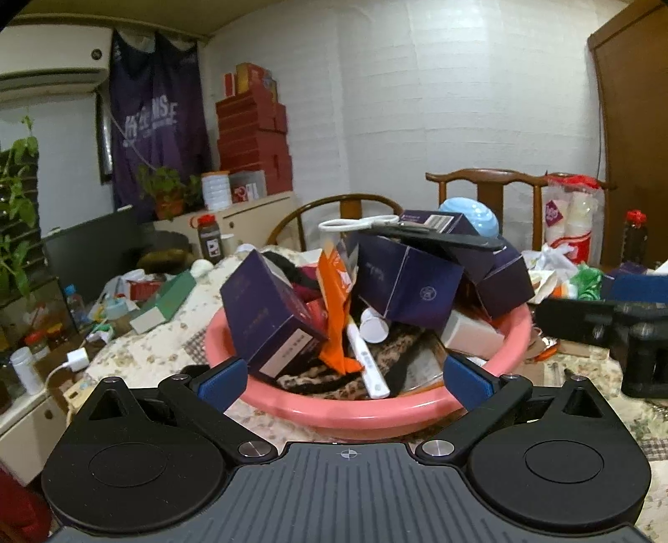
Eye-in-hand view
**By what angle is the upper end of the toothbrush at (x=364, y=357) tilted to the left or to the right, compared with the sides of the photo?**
left by 23 degrees

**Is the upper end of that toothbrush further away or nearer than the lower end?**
further away

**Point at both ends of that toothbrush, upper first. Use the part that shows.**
(x=346, y=316) and (x=382, y=399)

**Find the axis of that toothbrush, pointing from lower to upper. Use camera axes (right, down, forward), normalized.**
[-0.20, -0.43, 0.88]

